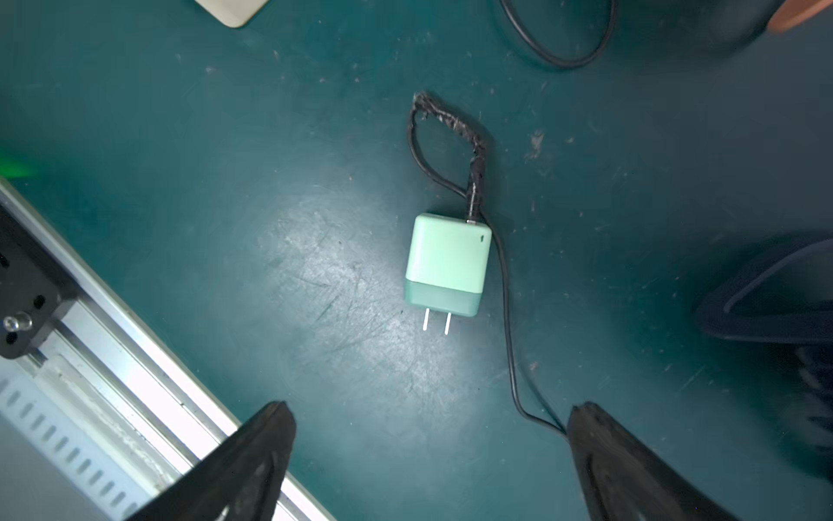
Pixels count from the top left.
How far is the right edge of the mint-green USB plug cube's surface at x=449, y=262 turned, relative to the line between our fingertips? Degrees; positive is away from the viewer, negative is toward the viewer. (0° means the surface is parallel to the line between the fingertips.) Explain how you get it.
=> Normal (right, down, forward): (-0.10, 0.13, -0.99)
Line between the fingertips: (1.00, 0.01, -0.03)
Result: -4
